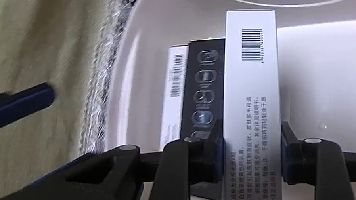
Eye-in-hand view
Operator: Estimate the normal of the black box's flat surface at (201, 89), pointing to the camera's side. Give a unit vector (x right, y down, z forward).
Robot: (-0.61, -0.16, -0.78)
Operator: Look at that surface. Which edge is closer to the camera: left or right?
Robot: right
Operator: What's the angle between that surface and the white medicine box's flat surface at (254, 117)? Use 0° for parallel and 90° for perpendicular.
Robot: 24 degrees
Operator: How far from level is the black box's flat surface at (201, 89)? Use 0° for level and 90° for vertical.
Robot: 0 degrees
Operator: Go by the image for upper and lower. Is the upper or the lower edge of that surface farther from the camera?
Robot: upper
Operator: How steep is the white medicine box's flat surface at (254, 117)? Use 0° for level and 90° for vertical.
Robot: 24 degrees
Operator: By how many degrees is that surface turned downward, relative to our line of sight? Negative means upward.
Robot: -9
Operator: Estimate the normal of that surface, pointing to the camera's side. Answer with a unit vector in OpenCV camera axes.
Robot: (-0.23, -0.22, -0.95)
